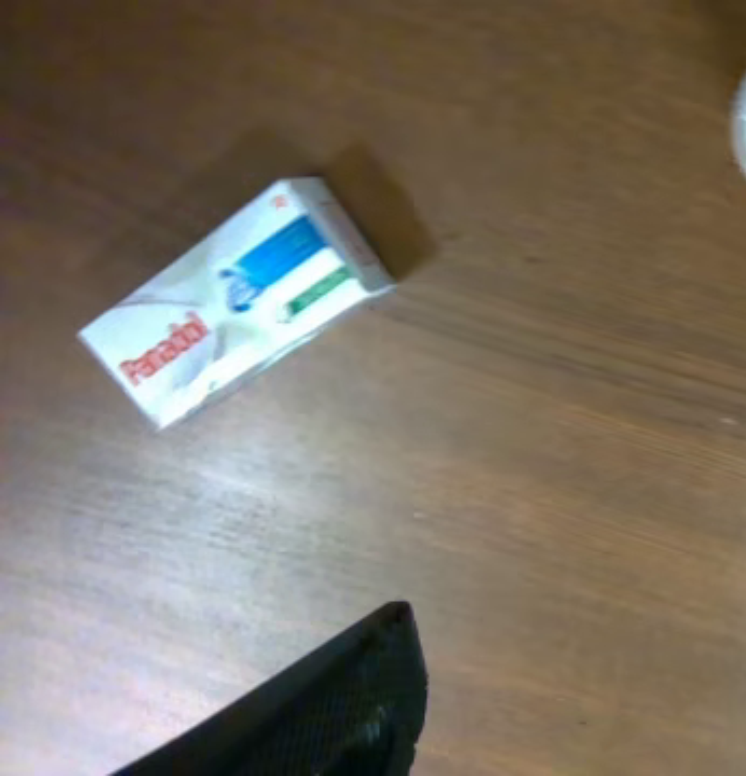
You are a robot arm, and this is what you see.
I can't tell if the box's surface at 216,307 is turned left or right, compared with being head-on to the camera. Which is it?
left
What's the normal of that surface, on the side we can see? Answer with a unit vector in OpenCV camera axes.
(-0.47, 0.34, -0.81)
